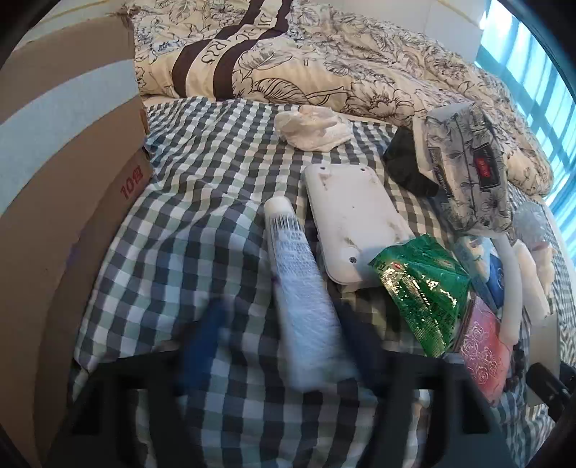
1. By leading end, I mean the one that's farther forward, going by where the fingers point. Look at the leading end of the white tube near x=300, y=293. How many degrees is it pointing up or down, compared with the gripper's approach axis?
up by 36°
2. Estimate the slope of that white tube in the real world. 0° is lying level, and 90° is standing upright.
5°
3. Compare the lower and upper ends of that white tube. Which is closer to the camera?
lower
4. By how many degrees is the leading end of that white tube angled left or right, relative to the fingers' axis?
left by 13°
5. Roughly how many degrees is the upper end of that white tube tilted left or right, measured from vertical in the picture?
left by 15°
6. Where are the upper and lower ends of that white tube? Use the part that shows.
x=274, y=197 and x=324, y=389
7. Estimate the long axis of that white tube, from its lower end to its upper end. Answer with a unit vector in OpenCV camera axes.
(-0.20, -0.73, 0.65)
